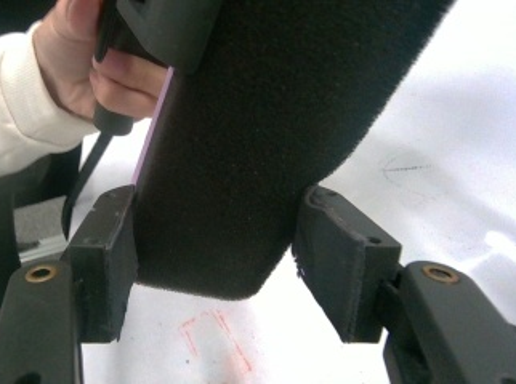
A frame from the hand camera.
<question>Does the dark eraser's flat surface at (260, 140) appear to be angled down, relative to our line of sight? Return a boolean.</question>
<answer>true</answer>
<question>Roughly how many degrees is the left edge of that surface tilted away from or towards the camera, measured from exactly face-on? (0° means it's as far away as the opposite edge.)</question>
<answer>towards by 11°</answer>
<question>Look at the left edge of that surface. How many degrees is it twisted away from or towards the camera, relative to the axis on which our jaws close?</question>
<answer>away by 1°</answer>
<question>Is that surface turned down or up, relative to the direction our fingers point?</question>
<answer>down</answer>
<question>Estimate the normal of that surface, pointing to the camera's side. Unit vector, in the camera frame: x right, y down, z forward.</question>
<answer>[0.16, 0.47, -0.87]</answer>
